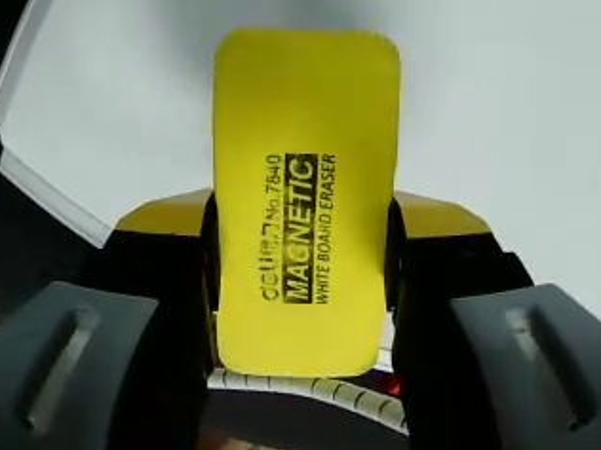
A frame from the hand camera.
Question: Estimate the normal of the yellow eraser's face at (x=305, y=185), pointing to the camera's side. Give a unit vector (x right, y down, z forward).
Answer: (0.03, 0.26, -0.96)

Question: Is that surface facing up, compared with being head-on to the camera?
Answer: Nope

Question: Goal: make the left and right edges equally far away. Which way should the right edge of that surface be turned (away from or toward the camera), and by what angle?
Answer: Turn it toward the camera by 2 deg

